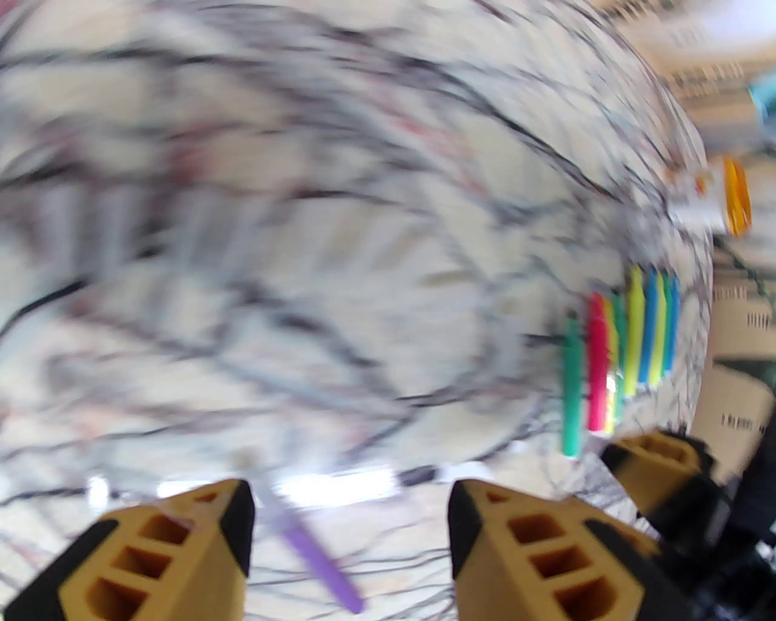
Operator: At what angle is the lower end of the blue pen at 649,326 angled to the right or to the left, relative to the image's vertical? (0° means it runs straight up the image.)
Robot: to the left by 5°
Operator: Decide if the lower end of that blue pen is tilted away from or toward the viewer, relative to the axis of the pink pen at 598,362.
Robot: toward the viewer
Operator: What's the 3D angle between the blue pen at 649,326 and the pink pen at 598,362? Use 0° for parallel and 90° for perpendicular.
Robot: 19°
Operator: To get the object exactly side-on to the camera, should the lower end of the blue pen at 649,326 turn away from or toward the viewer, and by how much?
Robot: 0°
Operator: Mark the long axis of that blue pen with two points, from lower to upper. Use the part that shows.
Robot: 642,383 and 652,268
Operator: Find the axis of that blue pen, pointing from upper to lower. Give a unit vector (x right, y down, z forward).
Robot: x=-0.09, y=1.00, z=0.01
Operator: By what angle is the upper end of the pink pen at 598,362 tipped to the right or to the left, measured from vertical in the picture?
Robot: to the left by 1°
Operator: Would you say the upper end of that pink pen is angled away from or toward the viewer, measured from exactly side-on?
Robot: toward the viewer
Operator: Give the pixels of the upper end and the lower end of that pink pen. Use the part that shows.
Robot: 594,293 and 596,431
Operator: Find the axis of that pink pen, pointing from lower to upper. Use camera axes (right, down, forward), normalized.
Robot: x=-0.19, y=-0.97, z=-0.17
